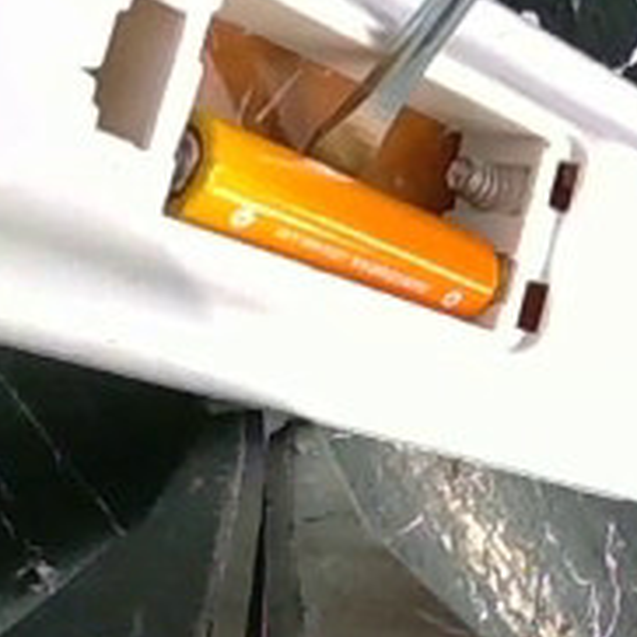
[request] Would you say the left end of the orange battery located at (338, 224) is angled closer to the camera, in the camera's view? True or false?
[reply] True
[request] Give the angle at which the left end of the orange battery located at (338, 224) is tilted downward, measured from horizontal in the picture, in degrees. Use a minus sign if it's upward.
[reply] -22
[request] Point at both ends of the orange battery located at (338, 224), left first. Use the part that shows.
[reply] (175, 160) and (501, 288)
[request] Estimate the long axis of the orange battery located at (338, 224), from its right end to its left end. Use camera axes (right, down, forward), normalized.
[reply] x=-0.71, y=-0.23, z=-0.66
